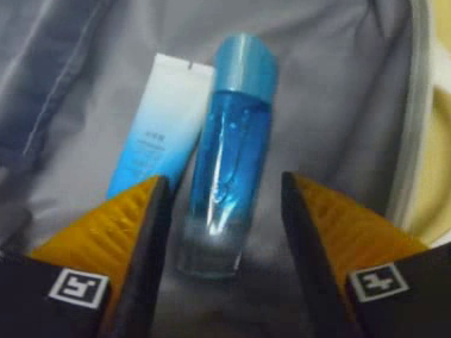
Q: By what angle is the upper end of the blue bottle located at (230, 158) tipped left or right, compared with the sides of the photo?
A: 10° right
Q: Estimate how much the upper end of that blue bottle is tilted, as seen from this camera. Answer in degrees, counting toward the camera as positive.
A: -2
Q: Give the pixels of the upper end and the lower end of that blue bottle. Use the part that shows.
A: (250, 35) and (208, 278)
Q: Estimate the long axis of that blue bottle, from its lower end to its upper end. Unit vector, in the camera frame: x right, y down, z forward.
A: x=0.15, y=-0.99, z=0.00
